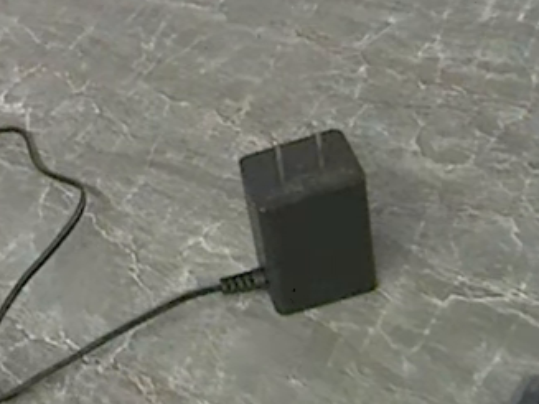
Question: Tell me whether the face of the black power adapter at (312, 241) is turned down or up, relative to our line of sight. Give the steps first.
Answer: Normal (right, down, forward): x=0.29, y=0.62, z=-0.73
Result: Down

